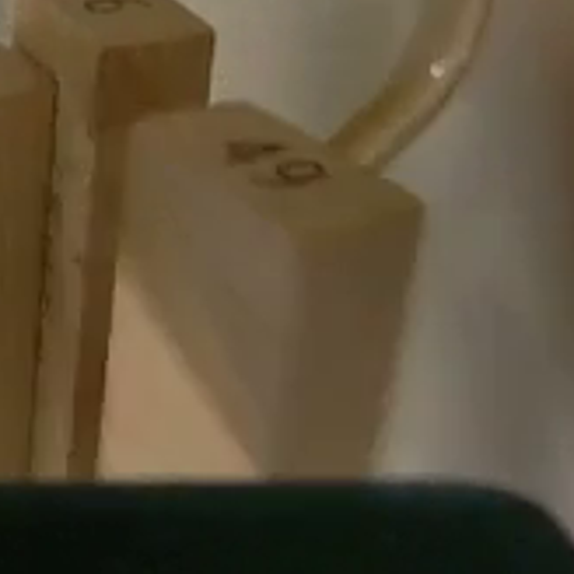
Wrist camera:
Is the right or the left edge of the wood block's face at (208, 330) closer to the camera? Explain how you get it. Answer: Normal (right, down, forward): x=-0.78, y=0.19, z=-0.60
Result: right
